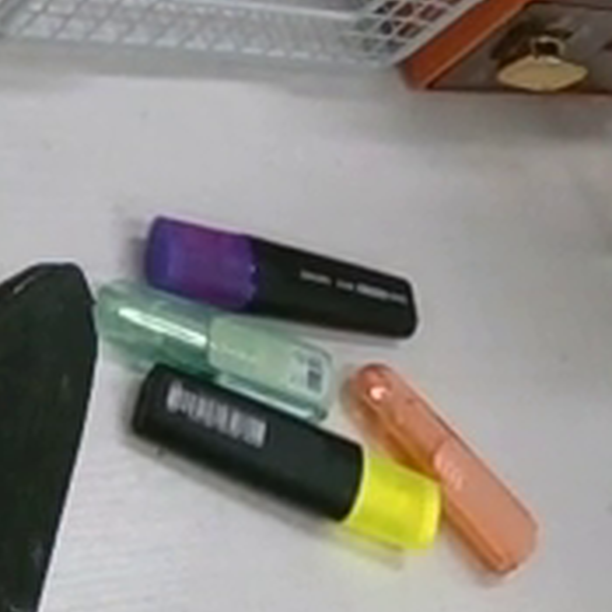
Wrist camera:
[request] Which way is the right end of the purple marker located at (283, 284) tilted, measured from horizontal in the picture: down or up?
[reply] Down.
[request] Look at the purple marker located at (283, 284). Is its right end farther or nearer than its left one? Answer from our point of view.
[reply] Farther.
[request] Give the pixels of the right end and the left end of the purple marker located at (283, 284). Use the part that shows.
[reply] (420, 314) and (144, 252)
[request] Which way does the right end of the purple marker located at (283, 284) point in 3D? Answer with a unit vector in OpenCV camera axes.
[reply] x=0.79, y=0.17, z=0.59
